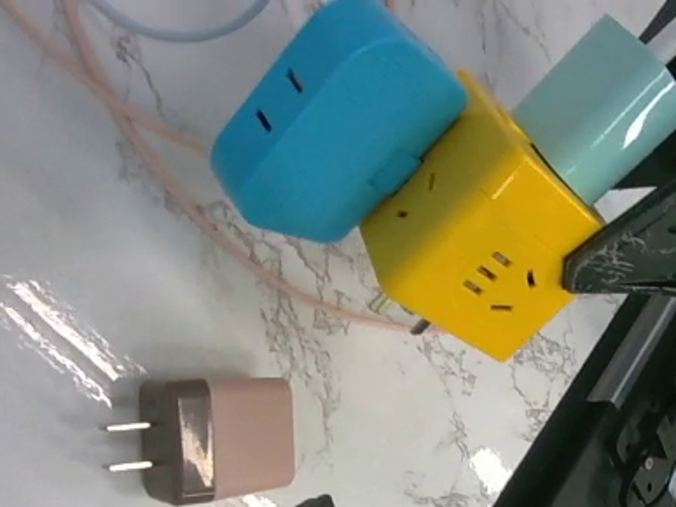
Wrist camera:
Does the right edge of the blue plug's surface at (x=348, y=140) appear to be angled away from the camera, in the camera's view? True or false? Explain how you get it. Normal (right, down, forward): (0.46, 0.67, -0.59)
Result: true
